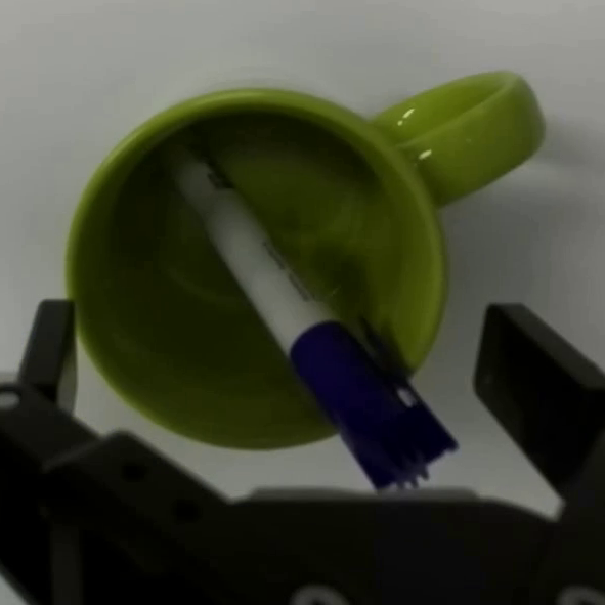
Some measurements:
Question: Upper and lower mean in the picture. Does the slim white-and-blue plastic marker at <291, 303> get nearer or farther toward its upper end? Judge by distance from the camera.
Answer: farther

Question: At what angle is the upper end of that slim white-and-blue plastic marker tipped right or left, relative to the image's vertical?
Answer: 37° left

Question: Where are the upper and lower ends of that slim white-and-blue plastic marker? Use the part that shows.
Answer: <171, 145> and <424, 478>

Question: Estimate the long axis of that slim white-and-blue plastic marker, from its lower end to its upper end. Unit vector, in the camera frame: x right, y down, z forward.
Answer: x=-0.51, y=-0.67, z=0.53

